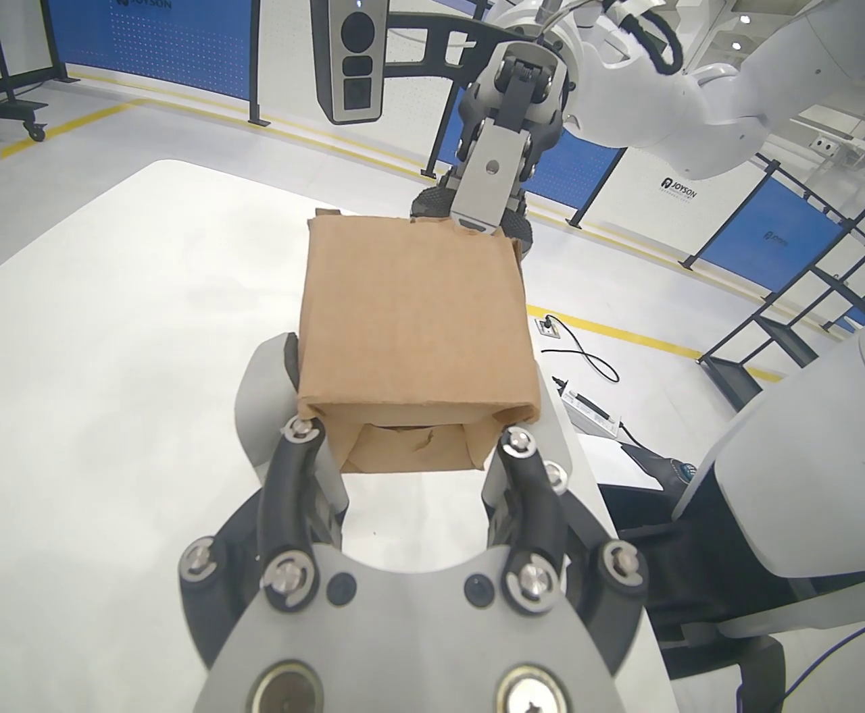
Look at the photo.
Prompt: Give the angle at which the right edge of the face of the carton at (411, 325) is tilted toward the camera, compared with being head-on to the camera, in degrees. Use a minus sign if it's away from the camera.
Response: -11

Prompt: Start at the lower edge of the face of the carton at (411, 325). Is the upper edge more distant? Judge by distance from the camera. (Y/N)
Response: Y

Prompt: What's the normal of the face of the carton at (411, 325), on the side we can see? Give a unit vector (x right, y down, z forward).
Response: (0.20, -0.50, -0.84)

